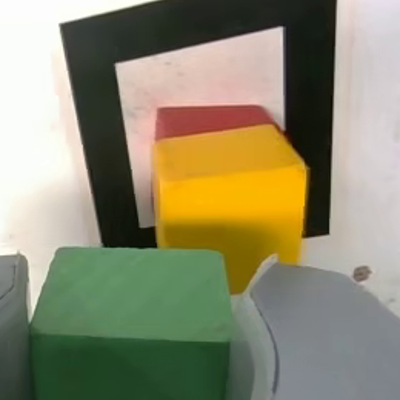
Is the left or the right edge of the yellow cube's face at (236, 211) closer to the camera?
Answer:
the left edge
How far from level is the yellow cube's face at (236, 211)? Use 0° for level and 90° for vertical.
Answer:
4°
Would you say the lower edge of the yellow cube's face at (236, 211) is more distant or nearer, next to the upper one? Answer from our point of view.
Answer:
more distant
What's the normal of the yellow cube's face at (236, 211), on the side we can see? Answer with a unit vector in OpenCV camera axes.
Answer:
[0.14, 0.32, -0.94]
